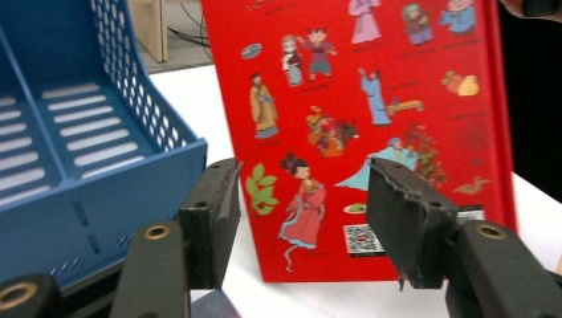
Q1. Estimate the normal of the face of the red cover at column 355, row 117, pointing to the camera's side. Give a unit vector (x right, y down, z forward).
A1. (-0.29, 0.18, -0.94)

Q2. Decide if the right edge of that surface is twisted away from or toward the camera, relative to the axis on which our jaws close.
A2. toward the camera

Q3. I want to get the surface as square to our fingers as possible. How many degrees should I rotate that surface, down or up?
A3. turn it down by 7 deg

